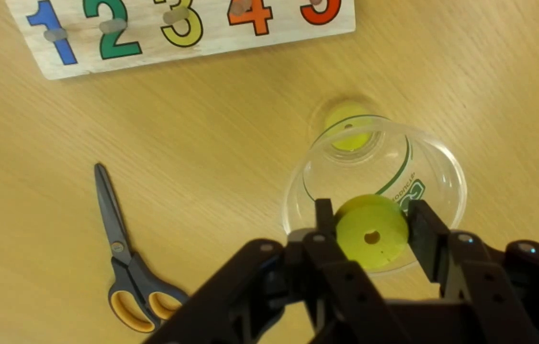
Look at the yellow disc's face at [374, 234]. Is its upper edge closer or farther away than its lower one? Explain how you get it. Normal (right, down, forward): x=-0.03, y=0.26, z=-0.96
Result: closer
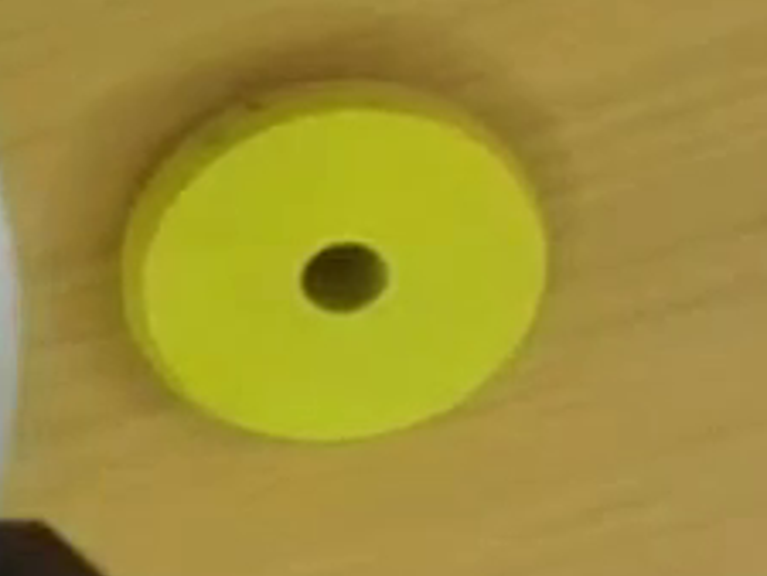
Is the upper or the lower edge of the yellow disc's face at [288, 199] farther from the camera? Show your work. Normal (right, down, forward): x=0.18, y=0.34, z=-0.92
Result: lower
